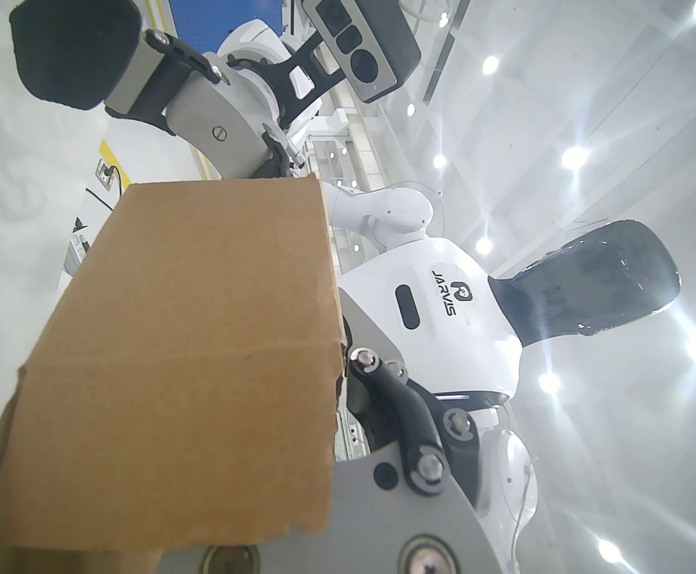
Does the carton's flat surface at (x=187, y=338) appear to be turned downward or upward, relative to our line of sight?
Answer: upward
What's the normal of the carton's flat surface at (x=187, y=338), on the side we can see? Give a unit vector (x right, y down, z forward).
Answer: x=0.09, y=-0.62, z=-0.78
